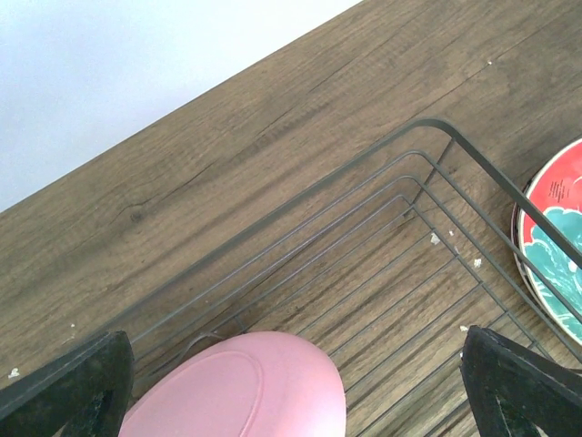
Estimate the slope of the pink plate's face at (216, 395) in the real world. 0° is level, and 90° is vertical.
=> 57°
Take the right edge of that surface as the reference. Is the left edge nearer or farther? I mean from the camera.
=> farther
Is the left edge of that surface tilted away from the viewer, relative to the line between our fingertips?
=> yes
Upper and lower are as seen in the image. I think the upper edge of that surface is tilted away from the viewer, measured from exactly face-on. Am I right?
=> yes
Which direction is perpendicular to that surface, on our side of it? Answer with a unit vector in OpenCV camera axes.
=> x=-0.50, y=-0.83, z=-0.25
